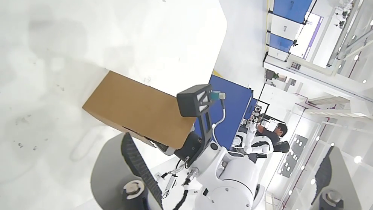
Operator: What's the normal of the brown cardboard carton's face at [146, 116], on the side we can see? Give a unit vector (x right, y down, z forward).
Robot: x=-0.18, y=-0.42, z=-0.89
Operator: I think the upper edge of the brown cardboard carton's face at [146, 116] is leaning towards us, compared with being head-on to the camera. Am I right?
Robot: No.
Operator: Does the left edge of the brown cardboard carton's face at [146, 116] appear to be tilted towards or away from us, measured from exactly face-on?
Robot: Away from us.
